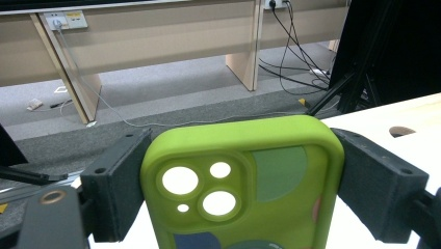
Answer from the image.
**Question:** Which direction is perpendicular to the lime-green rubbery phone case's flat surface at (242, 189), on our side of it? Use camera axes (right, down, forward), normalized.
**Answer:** [0.05, 0.32, -0.95]

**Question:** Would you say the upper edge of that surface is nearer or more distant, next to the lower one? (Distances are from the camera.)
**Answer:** nearer

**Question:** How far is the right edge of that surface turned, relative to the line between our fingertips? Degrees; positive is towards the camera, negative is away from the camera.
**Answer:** -3

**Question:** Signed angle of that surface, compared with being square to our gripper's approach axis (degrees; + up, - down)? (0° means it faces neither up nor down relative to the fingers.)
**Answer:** -1

